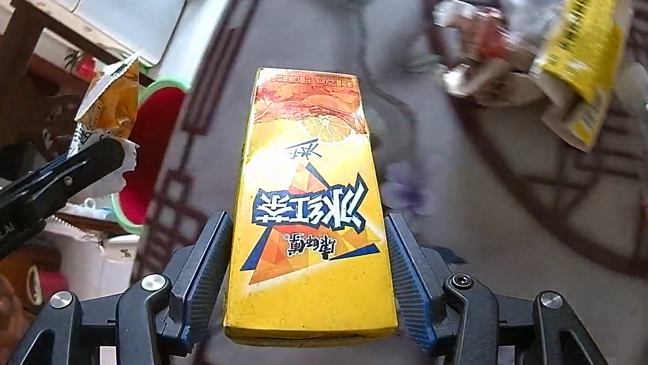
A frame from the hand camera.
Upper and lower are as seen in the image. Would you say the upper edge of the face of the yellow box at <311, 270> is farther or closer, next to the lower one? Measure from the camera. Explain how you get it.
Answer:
Normal (right, down, forward): (0.14, -0.54, -0.83)
Result: farther
